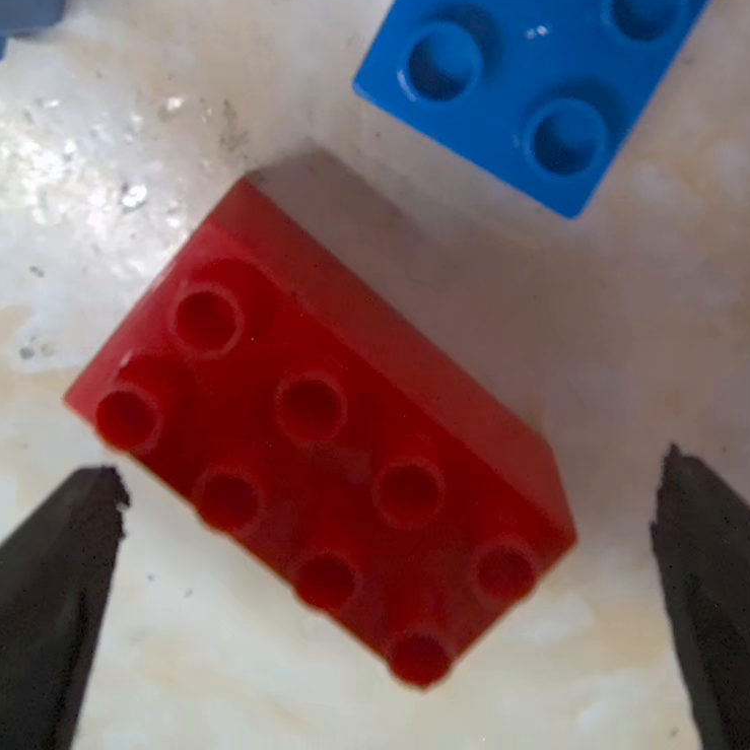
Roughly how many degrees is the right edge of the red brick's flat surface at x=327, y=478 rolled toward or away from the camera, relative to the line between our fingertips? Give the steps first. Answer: Normal (right, down, forward): (0.01, 0.44, -0.90)
Line between the fingertips: (1.00, 0.01, -0.01)
Result: Away from the camera by 1 degree
